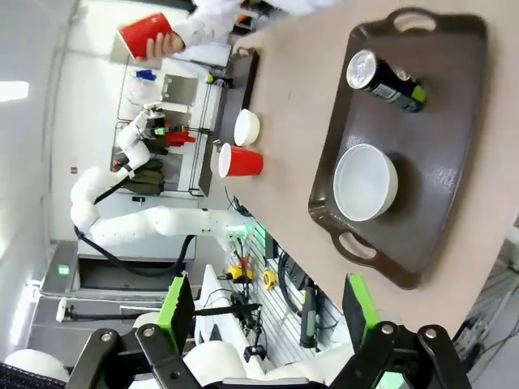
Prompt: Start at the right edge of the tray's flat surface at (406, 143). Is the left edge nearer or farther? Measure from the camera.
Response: farther

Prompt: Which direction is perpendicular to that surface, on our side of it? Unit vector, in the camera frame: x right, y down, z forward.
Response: [-0.89, -0.07, -0.44]

